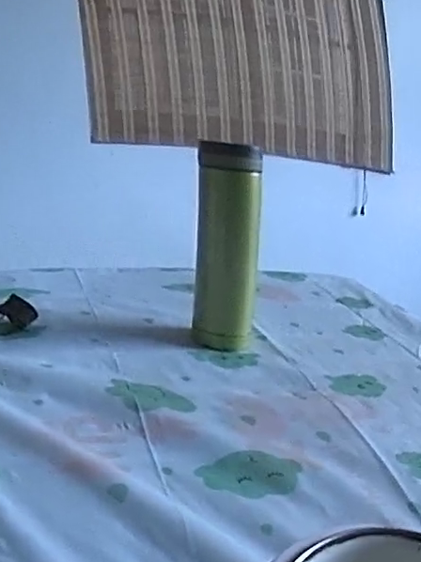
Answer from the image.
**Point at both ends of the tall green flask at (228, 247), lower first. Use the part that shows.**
(220, 351) and (229, 143)

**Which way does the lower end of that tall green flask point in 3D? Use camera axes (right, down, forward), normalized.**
[-0.08, 0.97, 0.23]

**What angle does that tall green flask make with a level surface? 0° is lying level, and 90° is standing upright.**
88 degrees

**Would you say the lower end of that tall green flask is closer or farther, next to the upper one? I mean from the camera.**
farther

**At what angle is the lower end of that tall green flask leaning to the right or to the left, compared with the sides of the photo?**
2 degrees left

